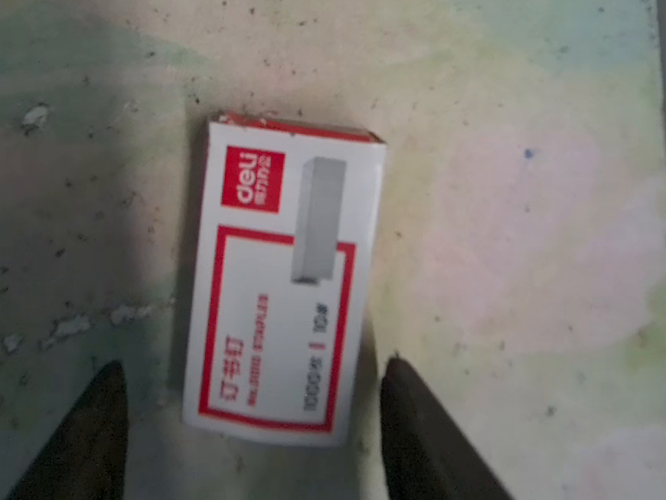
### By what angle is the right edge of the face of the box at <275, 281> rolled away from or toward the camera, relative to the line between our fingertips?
toward by 2°

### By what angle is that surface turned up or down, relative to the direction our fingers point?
up by 23°

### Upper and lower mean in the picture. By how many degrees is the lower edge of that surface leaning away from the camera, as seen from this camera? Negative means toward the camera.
24

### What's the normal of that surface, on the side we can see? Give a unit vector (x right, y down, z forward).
x=0.13, y=0.35, z=-0.93

